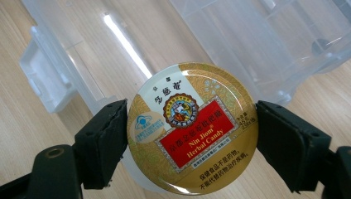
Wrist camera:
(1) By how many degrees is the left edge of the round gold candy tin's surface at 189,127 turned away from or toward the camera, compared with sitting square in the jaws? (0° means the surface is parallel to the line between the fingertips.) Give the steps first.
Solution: Normal (right, down, forward): x=0.04, y=-0.03, z=-1.00
Line between the fingertips: x=1.00, y=0.01, z=0.01
Result: toward by 2°
